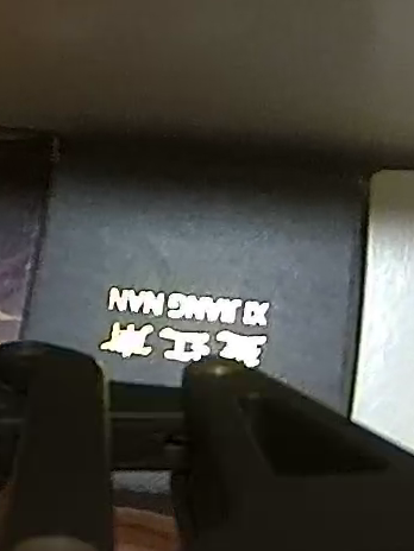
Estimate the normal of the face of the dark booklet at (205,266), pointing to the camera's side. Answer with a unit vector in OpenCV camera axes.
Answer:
x=0.07, y=-0.26, z=-0.96
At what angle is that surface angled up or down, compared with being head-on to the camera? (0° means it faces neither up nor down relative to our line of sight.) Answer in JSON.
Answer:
{"direction": "up", "degrees": 16}
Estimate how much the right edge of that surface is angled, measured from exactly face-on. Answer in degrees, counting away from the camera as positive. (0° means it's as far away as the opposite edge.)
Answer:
4
